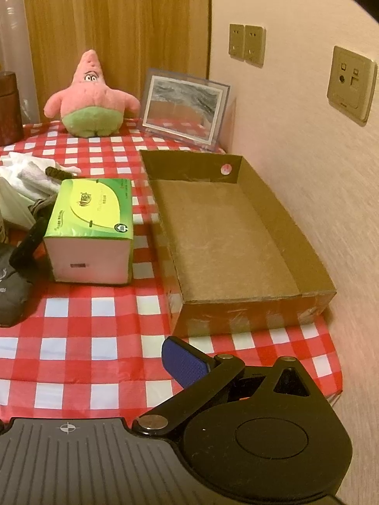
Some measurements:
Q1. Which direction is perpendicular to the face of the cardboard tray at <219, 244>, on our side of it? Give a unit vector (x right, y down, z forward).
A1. (0.21, -0.71, -0.67)

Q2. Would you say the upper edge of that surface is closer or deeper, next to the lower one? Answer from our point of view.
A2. deeper

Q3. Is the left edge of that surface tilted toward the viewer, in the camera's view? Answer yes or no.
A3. yes

